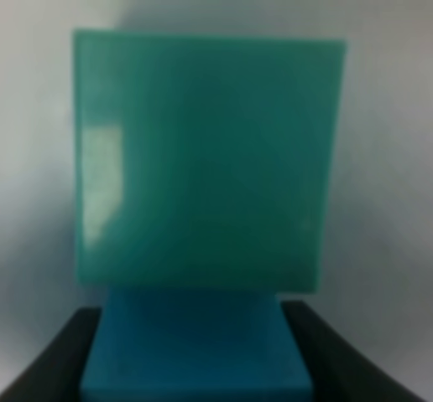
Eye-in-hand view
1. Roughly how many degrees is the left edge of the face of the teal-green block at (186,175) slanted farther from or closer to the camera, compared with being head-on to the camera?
6 deg closer
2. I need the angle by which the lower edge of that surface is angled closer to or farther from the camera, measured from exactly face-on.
8 deg farther
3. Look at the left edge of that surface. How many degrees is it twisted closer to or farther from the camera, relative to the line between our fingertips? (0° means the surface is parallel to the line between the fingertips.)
3 deg closer
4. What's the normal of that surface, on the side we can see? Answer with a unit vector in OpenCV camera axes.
[0.16, 0.19, -0.97]
